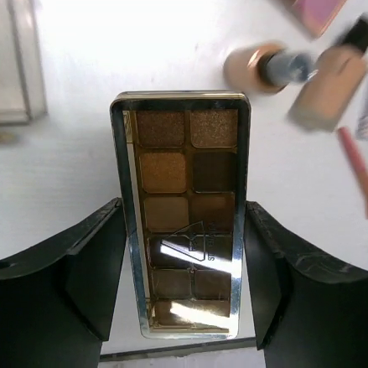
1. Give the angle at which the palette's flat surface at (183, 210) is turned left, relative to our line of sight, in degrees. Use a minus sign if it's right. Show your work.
Normal (right, down, forward): (-0.04, 0.48, -0.88)
Result: 3
